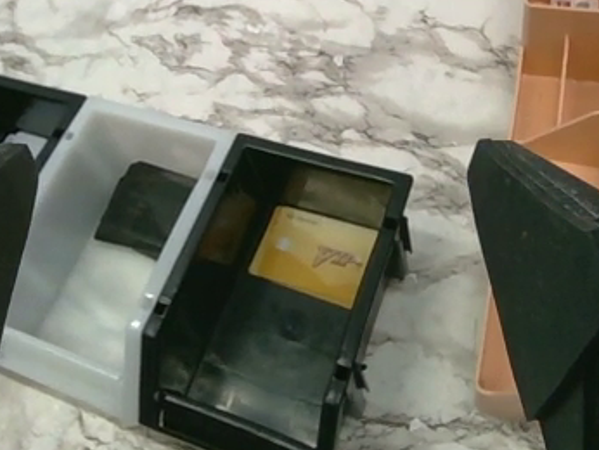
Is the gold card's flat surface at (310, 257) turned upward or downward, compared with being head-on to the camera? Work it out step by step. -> Normal (right, down, forward): (-0.18, -0.37, -0.91)
Result: Upward.
